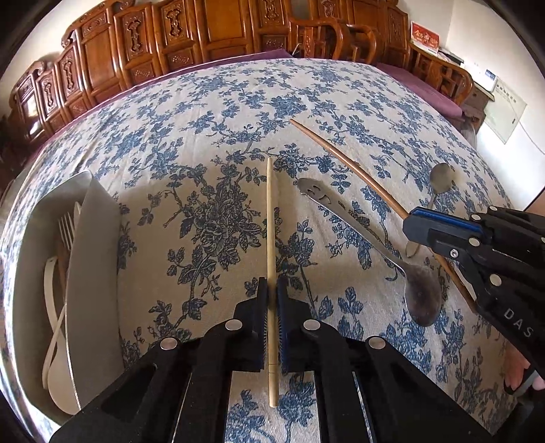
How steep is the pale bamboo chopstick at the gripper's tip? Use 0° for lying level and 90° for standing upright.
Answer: 3 degrees
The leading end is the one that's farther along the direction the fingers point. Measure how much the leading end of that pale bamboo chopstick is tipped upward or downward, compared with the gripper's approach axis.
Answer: 42 degrees up
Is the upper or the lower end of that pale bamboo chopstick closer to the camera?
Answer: lower
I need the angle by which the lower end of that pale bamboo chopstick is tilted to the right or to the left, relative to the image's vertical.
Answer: 1 degree right
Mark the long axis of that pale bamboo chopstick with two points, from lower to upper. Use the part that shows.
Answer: (x=274, y=407) and (x=269, y=157)
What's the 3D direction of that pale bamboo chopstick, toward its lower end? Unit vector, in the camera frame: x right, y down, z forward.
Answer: x=0.02, y=0.82, z=-0.58
